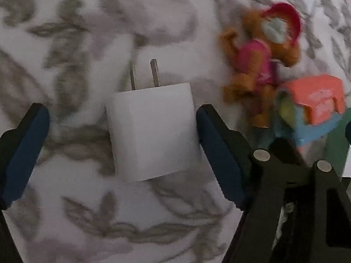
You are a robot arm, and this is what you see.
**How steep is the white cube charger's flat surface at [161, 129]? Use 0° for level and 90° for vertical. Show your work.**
Normal (right, down, forward): x=0.38, y=0.04, z=-0.92
Up: x=0.39, y=0.06, z=-0.92
Result: 1 degree

